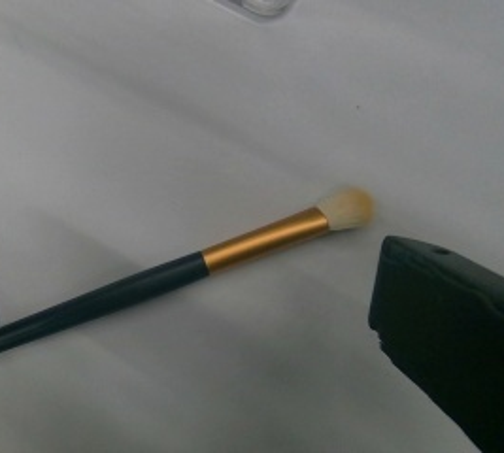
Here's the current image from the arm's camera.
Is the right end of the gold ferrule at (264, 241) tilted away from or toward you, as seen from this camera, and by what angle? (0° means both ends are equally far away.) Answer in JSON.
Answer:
{"direction": "away", "degrees": 10}
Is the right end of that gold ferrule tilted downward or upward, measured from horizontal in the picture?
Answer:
up
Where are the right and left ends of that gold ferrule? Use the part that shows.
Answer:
(325, 217) and (206, 263)
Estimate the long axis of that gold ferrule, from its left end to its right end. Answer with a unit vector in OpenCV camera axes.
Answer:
x=0.92, y=-0.37, z=0.16
